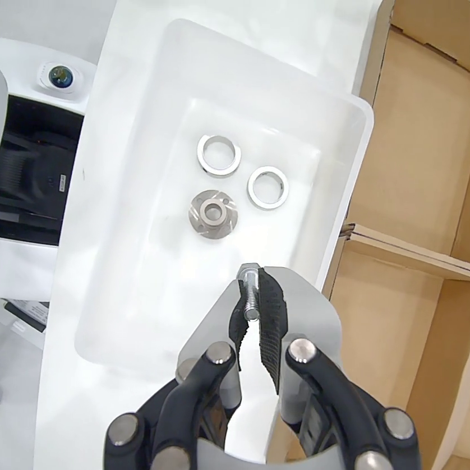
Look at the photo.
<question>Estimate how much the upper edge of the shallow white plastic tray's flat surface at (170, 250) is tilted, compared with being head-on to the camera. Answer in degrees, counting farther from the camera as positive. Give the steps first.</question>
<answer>Normal (right, down, forward): x=0.04, y=-0.06, z=-1.00
Result: 0</answer>
